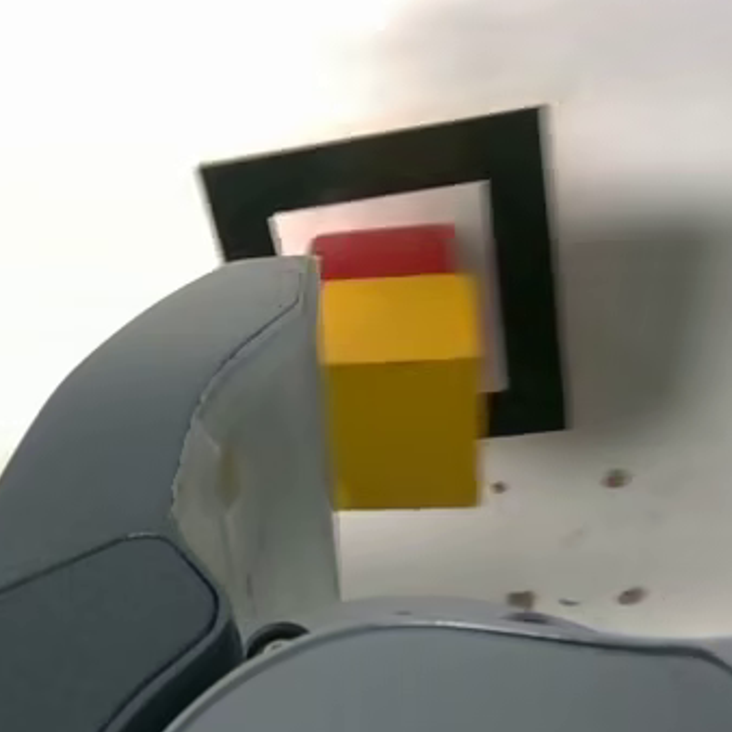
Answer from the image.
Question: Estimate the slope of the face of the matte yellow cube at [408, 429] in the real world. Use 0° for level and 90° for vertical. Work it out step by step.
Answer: Normal (right, down, forward): [-0.10, 0.48, -0.87]
Up: [-0.05, 0.52, -0.85]
Result: 4°

